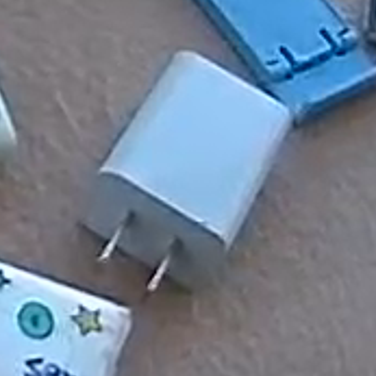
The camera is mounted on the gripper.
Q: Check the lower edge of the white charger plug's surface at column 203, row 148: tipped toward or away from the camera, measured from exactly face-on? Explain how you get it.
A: Normal (right, down, forward): x=0.32, y=-0.55, z=-0.77
Result: toward
